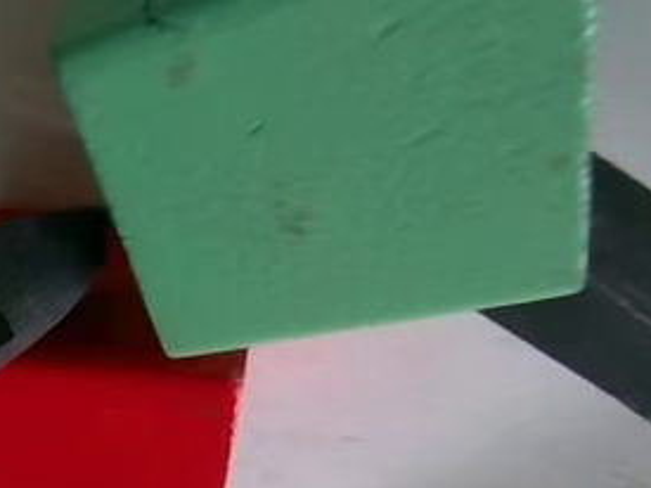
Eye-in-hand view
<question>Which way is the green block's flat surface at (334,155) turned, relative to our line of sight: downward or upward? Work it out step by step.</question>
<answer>Normal (right, down, forward): x=0.00, y=0.57, z=-0.82
Result: Downward</answer>
